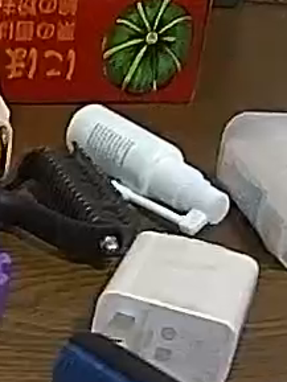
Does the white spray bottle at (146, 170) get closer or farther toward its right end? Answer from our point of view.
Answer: Closer
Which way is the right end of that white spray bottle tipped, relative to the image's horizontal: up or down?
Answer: Down
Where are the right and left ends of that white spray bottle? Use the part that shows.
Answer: (218, 225) and (73, 115)
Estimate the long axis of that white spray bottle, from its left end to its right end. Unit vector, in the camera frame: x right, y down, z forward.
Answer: [0.67, 0.51, -0.54]
